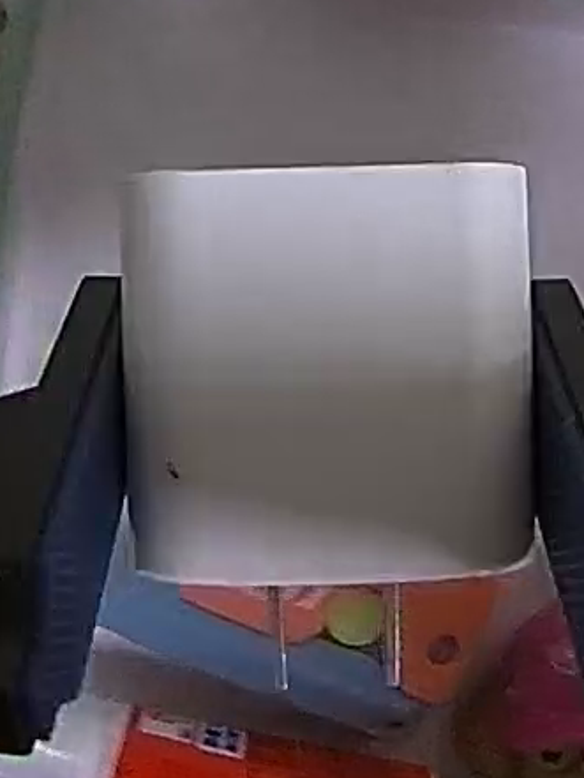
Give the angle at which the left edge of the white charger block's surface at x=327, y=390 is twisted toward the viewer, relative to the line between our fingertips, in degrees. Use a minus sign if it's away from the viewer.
1
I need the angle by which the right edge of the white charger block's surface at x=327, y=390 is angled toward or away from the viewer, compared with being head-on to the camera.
2 deg away
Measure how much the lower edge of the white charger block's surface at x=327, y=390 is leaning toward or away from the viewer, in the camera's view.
10 deg away
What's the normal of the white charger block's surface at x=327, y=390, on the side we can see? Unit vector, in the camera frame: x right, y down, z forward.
x=0.01, y=0.18, z=-0.98
